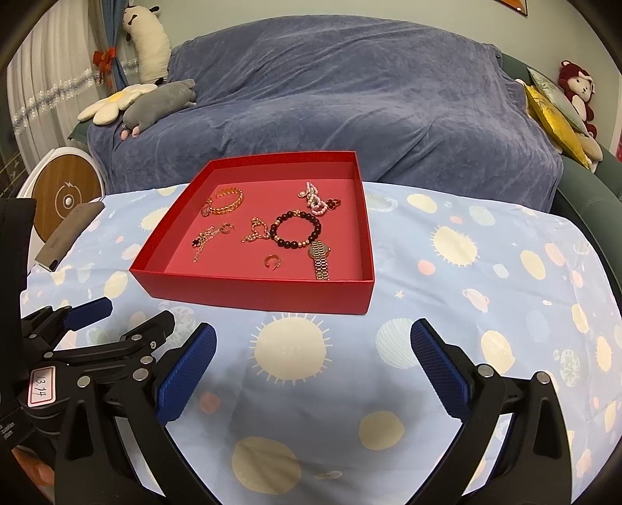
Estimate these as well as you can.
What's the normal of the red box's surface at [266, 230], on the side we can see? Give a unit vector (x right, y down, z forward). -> (-0.07, -0.68, -0.73)
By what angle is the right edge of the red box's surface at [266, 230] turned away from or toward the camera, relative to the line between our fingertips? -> Toward by 4°.
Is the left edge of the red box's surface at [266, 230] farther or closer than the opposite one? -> Farther.
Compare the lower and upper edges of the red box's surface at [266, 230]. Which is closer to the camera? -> Lower.
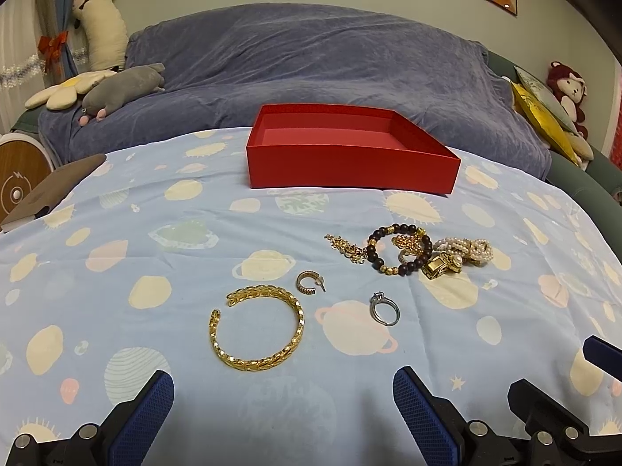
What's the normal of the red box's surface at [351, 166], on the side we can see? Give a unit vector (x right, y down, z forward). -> (0.08, 0.62, -0.78)
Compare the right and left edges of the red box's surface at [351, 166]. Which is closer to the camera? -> Left.
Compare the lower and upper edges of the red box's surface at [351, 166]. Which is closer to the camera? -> Upper.
